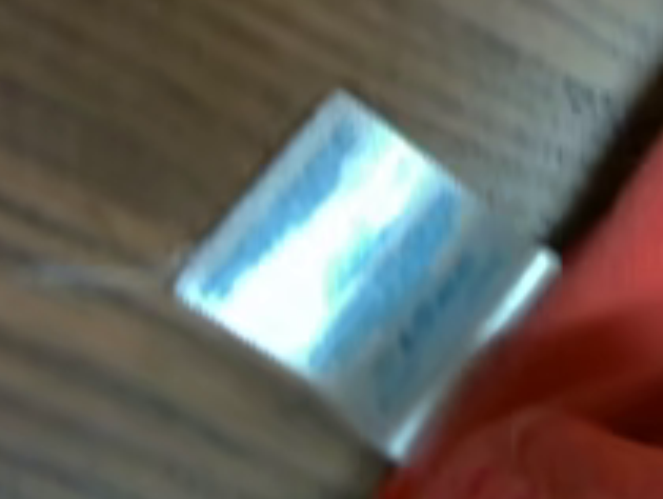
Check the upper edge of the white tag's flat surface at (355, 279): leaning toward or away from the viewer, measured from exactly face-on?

Toward

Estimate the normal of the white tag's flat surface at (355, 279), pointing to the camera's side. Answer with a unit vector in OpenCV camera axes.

[-0.08, 0.12, -0.99]

